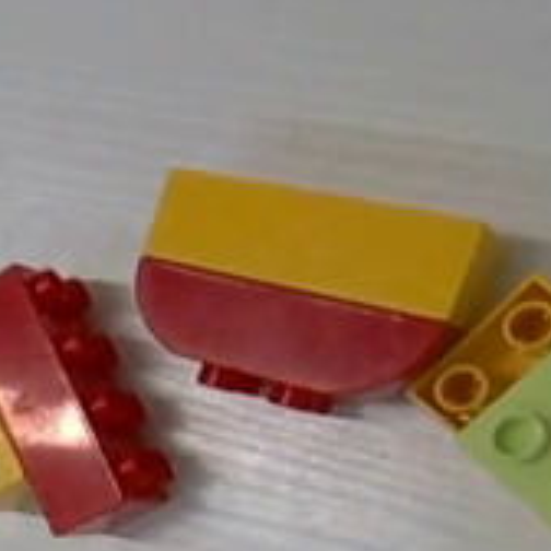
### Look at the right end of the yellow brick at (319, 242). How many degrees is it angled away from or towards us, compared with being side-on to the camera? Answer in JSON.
{"direction": "towards", "degrees": 16}

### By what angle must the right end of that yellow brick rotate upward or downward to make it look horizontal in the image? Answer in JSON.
{"turn": "up", "degrees": 12}

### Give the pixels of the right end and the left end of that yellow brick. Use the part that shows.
(493, 279) and (158, 207)

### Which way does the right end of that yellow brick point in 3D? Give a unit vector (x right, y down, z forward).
(0.92, 0.27, -0.29)

